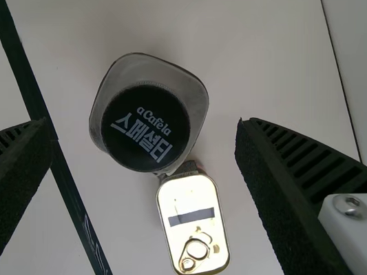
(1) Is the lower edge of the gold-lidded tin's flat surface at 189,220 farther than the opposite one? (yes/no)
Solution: Yes.
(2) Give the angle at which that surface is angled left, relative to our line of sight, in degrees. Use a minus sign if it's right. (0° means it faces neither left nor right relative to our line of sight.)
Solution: -6
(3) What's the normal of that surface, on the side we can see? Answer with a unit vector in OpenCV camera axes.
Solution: (0.07, 0.24, -0.97)
